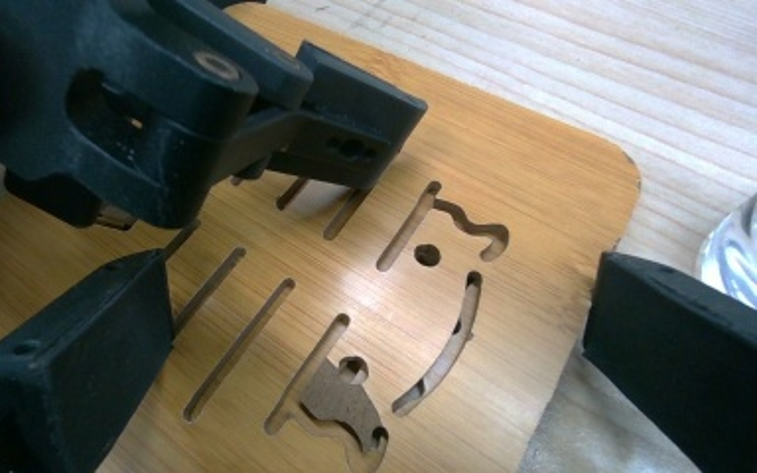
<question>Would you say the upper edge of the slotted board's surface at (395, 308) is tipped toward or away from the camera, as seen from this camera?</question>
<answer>away</answer>
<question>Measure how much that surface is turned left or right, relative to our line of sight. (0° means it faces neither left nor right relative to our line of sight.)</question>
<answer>3 degrees right</answer>
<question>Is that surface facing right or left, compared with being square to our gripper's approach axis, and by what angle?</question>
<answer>6 degrees left</answer>
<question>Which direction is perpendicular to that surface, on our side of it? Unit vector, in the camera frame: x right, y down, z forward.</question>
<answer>x=0.01, y=-0.42, z=-0.91</answer>
